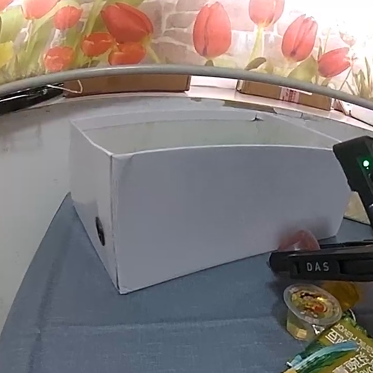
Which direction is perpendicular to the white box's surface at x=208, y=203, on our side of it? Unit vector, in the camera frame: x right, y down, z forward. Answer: (0.46, 0.36, -0.81)
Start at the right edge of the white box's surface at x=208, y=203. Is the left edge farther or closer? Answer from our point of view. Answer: closer
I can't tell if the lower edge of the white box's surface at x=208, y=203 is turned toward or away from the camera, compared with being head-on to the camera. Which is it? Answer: away
